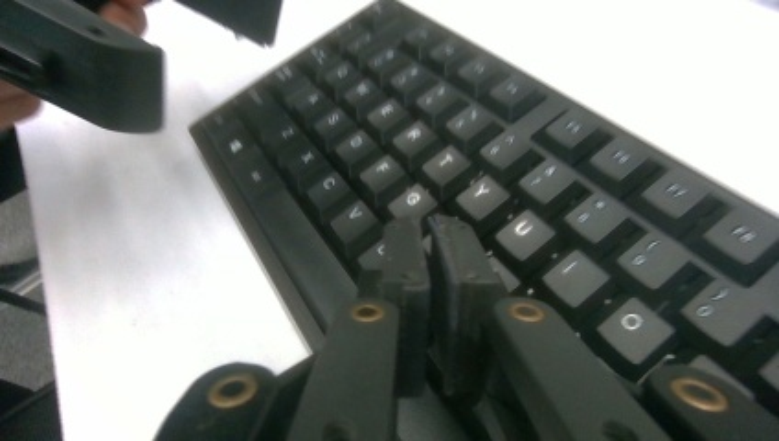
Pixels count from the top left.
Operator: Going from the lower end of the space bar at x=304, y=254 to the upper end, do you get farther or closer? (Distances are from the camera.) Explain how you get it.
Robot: Ends: upper x=262, y=192; lower x=345, y=314
Axis, lower to upper (right, down, forward): (-0.57, -0.62, 0.53)
Result: farther
